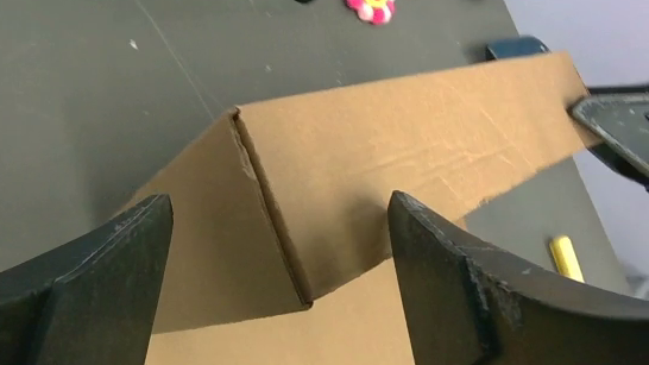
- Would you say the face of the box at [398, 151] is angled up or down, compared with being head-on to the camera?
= Up.
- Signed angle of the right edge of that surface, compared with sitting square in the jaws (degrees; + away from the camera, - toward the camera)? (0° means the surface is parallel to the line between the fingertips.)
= 35
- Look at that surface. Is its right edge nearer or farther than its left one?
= Farther.
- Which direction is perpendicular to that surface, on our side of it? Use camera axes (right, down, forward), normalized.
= [0.64, -0.28, -0.72]
